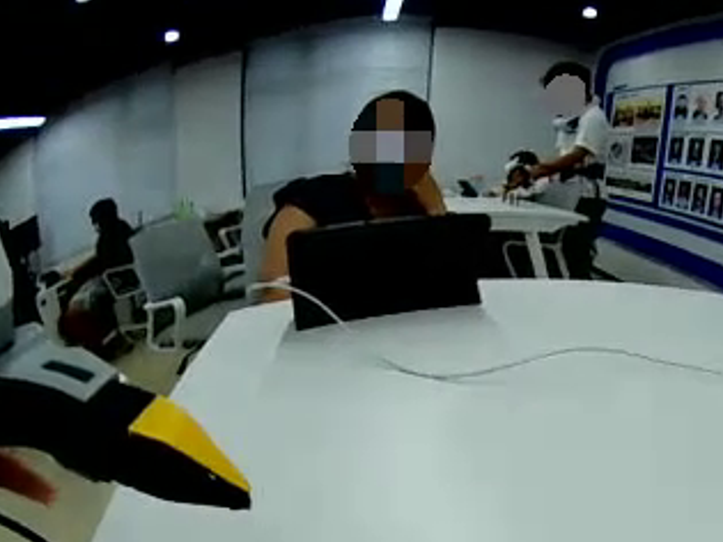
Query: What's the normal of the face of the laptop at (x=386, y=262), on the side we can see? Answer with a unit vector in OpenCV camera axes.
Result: [0.21, 0.42, -0.88]
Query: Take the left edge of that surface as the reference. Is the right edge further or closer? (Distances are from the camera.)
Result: further
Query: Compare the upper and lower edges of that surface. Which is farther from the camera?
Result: the lower edge
